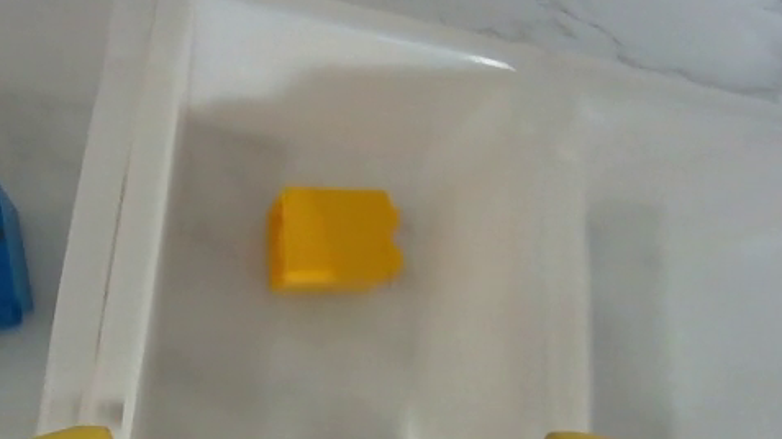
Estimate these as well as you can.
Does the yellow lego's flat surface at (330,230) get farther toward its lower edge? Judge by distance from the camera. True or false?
False.
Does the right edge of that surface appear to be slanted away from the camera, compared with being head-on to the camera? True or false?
True.
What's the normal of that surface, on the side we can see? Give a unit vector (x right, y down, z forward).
(0.33, -0.42, -0.84)
